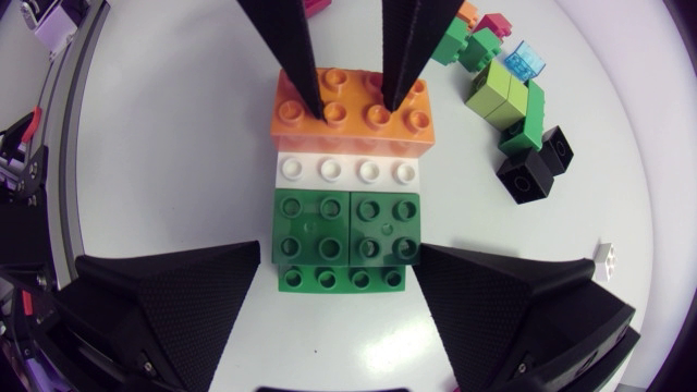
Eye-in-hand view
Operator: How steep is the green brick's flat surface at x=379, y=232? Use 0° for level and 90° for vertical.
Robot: 6°
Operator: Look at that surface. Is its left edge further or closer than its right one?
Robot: closer
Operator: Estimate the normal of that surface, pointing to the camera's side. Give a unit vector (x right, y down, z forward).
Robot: [0.16, -0.07, -0.98]
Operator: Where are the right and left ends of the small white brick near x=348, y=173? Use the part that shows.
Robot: x=420, y=177 and x=276, y=170
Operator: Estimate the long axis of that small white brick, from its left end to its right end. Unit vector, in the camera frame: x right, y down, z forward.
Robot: [0.99, 0.04, 0.10]
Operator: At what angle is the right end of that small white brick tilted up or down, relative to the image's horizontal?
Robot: down by 3°
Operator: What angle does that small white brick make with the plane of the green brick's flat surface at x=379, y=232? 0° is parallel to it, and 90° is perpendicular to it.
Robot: 4°
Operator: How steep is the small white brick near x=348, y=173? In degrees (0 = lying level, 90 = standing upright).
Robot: 1°
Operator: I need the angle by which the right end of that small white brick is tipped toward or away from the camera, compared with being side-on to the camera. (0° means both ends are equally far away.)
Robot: away by 6°
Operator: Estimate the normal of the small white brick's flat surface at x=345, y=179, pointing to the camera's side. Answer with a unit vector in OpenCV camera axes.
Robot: [0.11, -0.10, -0.99]
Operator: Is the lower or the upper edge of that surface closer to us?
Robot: lower
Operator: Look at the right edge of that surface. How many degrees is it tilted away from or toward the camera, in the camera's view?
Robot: away by 6°
